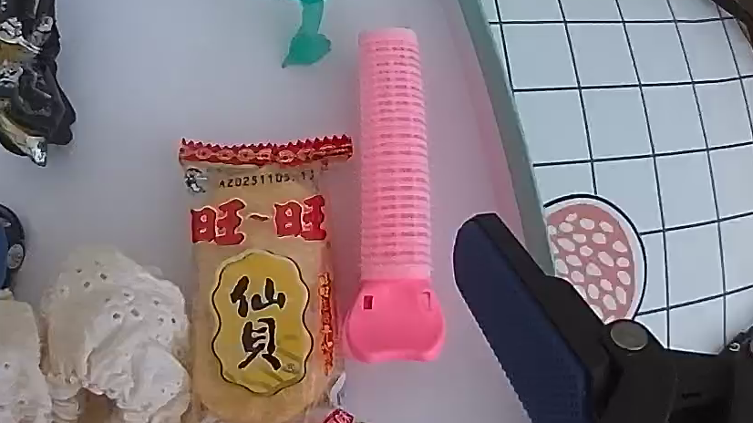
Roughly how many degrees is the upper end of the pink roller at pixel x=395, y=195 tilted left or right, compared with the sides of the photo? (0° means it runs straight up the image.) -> Left by 2°.
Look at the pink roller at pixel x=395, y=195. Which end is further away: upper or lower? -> Upper.
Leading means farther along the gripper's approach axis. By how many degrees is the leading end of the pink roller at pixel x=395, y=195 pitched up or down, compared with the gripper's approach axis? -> Up by 45°.
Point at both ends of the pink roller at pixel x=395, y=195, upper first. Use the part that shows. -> x=384, y=29 and x=396, y=361
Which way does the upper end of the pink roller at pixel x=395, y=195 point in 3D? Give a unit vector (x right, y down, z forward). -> [-0.03, -0.97, 0.25]
